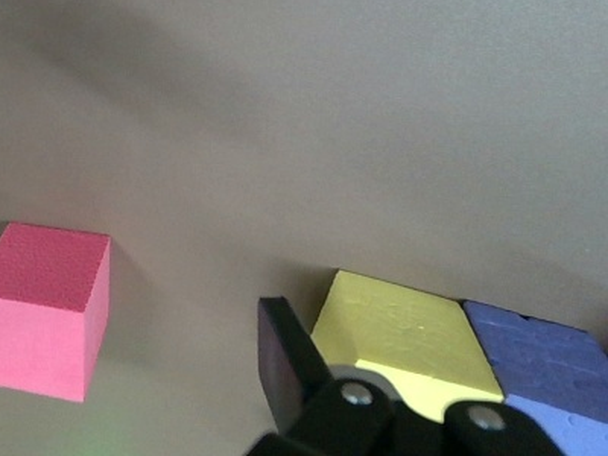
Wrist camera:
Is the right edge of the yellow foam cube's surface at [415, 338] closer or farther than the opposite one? Farther.
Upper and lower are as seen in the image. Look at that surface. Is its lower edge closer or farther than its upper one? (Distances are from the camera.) Closer.
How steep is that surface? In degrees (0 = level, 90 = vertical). 88°.
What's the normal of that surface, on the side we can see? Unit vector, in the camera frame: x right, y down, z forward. x=0.24, y=-0.85, z=-0.48
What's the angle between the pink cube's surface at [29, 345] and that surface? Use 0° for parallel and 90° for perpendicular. 90°.
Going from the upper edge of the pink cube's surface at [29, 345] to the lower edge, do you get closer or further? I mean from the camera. Further.
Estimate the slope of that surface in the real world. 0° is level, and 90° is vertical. 2°.
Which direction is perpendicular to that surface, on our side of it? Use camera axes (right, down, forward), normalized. x=0.04, y=0.51, z=-0.86
